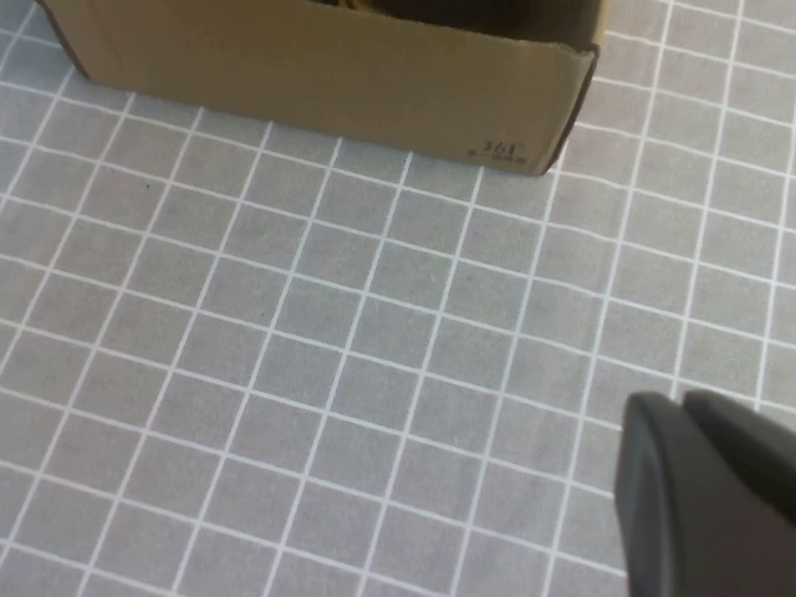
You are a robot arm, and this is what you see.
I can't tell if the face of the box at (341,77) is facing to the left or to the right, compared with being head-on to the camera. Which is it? Left.
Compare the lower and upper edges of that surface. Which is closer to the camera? Upper.
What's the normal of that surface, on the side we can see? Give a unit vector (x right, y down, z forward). (-0.23, 0.92, -0.31)
